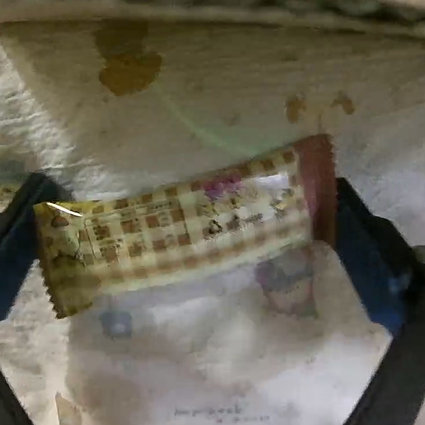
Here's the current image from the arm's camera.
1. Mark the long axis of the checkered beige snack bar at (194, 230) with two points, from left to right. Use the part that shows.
(41, 266) and (343, 175)
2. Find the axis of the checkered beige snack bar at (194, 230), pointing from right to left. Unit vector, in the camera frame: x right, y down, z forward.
(-0.95, 0.30, -0.06)
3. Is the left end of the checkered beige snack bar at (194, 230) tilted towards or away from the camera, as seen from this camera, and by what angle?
0°
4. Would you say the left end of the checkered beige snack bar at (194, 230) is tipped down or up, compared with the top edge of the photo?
down
